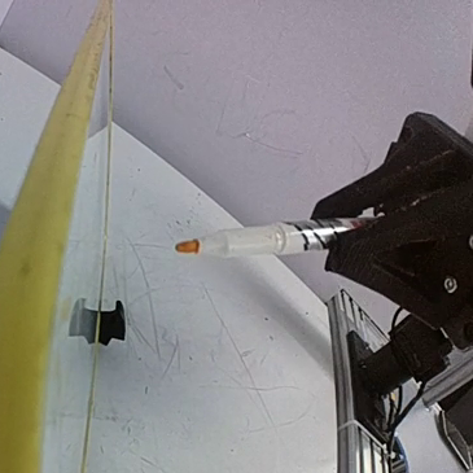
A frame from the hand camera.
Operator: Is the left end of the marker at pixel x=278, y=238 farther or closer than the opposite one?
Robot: Closer.
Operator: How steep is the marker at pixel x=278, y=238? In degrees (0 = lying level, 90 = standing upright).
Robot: 31 degrees.
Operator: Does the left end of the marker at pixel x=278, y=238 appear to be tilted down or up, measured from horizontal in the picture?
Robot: Down.
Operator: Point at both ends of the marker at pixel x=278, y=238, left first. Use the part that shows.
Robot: x=176, y=253 and x=381, y=224
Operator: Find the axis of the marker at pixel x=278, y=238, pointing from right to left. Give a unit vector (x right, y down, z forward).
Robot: [-0.89, 0.13, -0.44]
